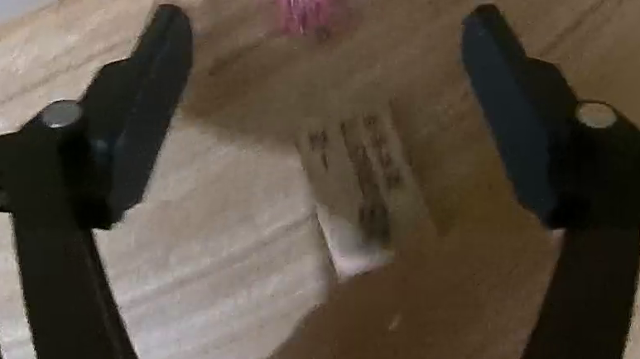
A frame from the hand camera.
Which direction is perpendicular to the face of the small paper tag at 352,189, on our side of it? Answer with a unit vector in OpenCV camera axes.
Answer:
[-0.40, 0.16, -0.90]
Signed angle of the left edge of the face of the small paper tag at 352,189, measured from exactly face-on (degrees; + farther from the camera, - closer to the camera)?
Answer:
20
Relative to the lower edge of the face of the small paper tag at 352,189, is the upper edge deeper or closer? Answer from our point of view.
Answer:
Closer
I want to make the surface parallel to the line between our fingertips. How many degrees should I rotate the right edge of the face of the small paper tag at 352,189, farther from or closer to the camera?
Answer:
Turn it 23 degrees farther from the camera
